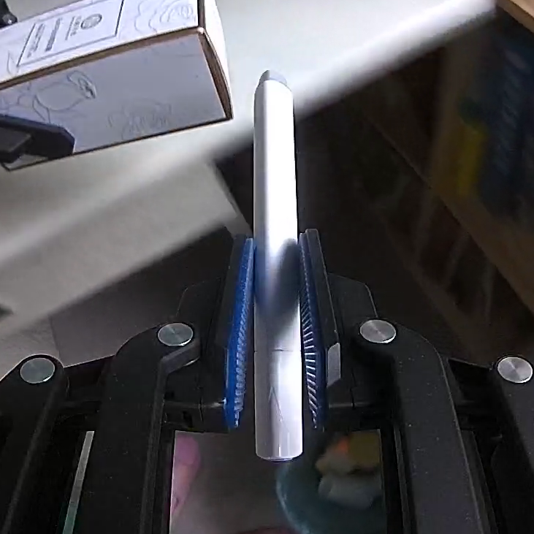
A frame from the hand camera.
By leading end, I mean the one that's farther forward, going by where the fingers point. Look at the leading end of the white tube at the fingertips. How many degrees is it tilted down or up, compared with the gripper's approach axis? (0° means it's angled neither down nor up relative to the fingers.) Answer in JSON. {"direction": "up", "degrees": 45}
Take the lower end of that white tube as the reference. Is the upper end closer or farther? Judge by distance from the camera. Farther
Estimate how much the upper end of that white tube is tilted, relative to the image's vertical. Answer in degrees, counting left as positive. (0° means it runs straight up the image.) 1
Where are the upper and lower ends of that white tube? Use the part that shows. [272, 71] and [281, 460]
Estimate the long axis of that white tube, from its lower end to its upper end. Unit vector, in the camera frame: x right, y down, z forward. x=-0.02, y=-0.97, z=0.24
